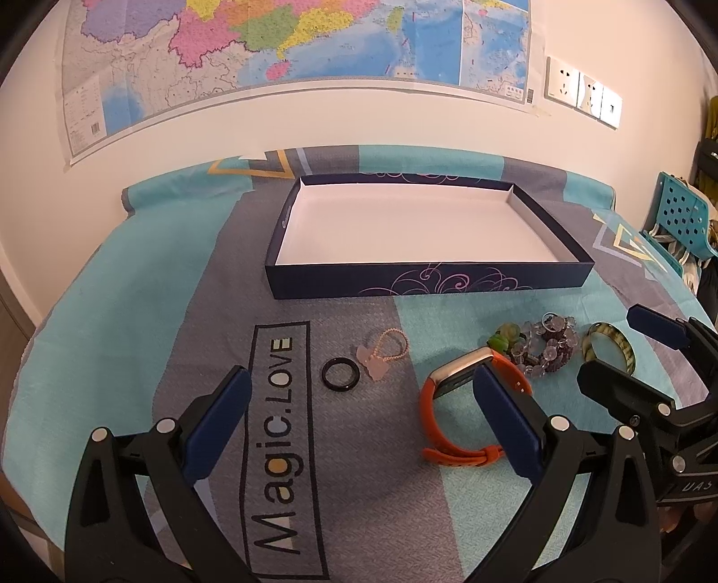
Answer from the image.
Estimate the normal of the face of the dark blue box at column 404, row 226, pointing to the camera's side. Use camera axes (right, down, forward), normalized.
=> [0.01, -0.71, -0.71]
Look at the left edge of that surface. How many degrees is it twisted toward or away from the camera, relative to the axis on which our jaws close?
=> 0 degrees
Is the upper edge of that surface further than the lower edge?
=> Yes
